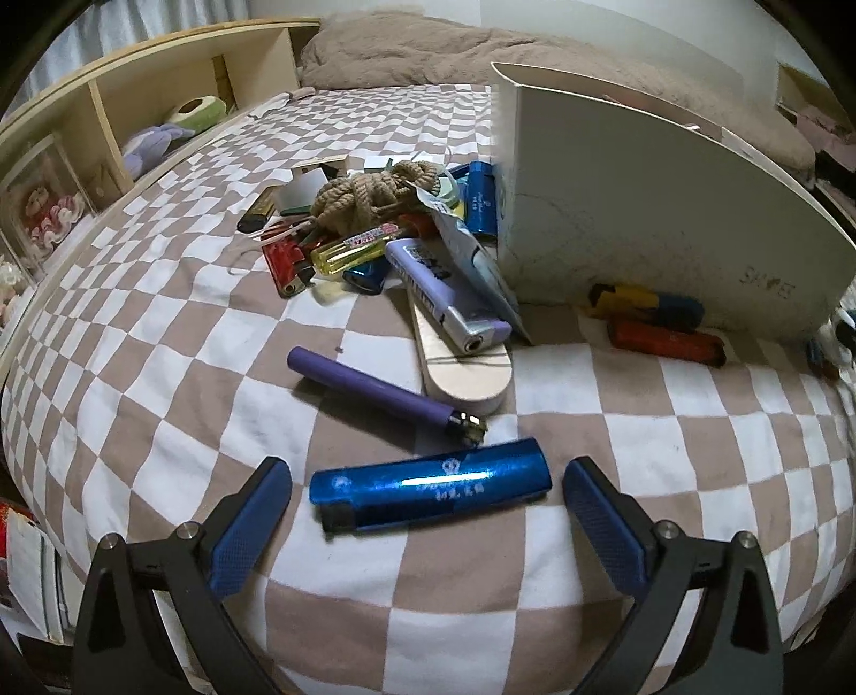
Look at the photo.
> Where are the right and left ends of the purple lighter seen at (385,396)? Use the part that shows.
(484,435) and (288,354)
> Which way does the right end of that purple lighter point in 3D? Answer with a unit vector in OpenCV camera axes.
(0.92, 0.33, -0.22)
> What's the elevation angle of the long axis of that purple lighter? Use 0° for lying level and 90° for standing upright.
2 degrees
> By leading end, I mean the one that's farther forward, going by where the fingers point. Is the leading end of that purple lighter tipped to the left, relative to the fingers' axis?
Yes
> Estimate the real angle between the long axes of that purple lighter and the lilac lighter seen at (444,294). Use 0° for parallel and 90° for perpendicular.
39 degrees
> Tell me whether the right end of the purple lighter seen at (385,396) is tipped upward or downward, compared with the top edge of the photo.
Downward
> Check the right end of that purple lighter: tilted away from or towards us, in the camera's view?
Towards us
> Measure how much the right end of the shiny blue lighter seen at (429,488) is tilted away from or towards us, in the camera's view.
Away from us by 6 degrees
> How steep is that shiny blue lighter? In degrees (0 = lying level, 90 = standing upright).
2 degrees
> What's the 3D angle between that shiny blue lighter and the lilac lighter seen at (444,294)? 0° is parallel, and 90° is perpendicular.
75 degrees
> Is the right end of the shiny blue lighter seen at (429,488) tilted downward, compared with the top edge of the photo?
No
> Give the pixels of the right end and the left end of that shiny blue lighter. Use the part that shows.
(546,460) and (310,506)
